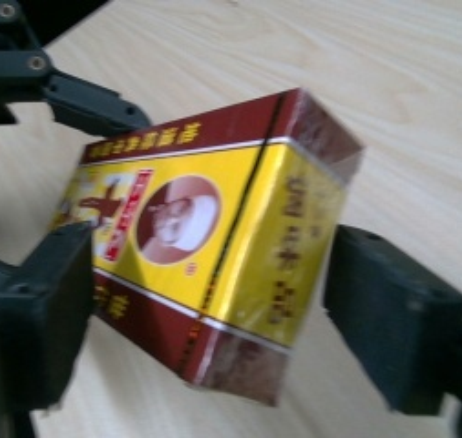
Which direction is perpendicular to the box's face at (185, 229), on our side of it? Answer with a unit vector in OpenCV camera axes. (-0.66, -0.38, -0.64)
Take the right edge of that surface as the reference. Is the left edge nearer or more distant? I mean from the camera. More distant.
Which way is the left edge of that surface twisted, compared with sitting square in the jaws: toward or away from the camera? Away.
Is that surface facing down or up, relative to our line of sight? Up.
